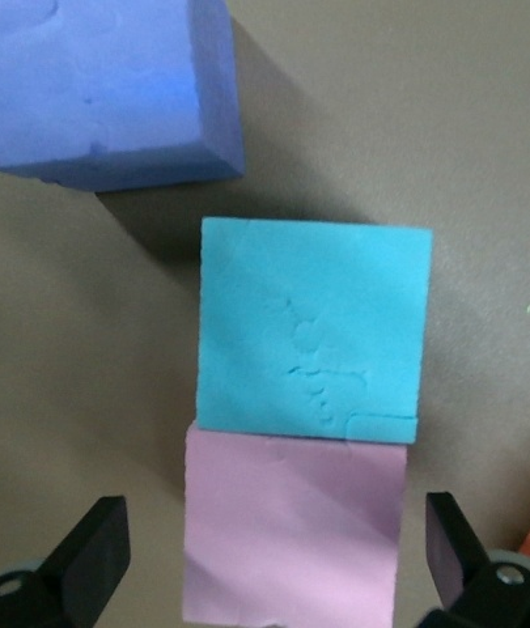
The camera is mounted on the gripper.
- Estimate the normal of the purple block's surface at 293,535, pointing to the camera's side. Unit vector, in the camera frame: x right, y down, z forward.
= [-0.16, 0.06, -0.98]
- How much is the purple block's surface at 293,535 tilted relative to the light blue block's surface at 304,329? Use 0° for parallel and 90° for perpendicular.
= 3 degrees
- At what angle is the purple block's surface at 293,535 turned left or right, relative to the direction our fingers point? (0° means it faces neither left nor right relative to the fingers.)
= 5 degrees left
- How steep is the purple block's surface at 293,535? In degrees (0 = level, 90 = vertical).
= 3 degrees
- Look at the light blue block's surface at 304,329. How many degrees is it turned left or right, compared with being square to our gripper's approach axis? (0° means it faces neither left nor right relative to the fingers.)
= 2 degrees left
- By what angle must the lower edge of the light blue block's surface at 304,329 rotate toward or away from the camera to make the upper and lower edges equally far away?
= turn it 7 degrees toward the camera
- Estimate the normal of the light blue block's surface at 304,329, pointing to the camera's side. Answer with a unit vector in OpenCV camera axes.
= [-0.12, 0.09, -0.99]
